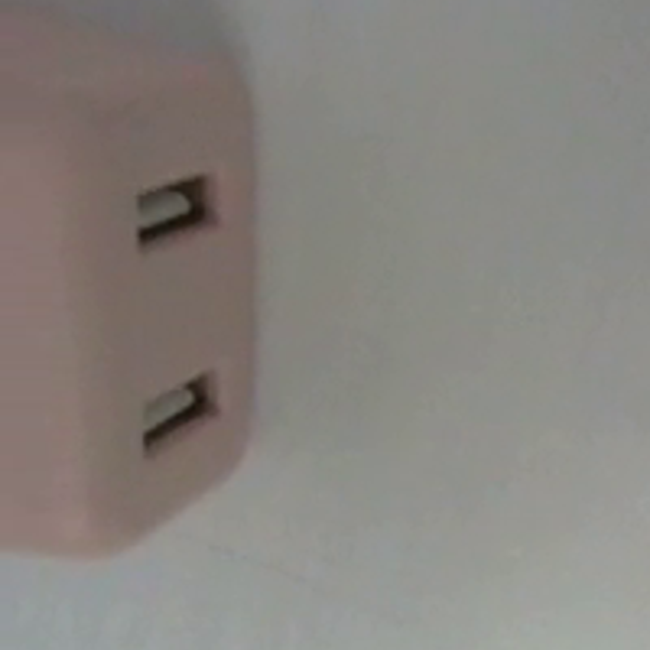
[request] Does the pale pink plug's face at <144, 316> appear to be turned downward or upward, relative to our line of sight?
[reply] Down
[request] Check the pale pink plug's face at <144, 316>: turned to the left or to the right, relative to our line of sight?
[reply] Right
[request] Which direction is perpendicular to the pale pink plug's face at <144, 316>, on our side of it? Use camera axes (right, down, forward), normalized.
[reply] [0.91, 0.16, -0.39]
